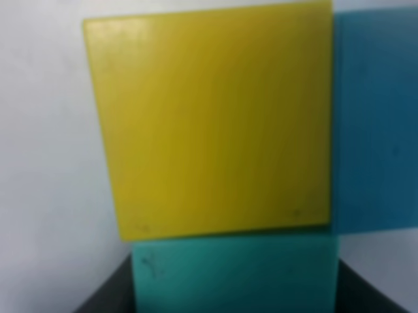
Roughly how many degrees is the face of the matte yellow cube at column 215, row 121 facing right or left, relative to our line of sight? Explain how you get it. Normal (right, down, forward): (0.03, 0.31, -0.95)
Result: right by 3 degrees
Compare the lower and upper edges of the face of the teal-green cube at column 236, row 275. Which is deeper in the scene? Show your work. Normal (right, down, forward): (0.00, 0.28, -0.96)
Result: lower
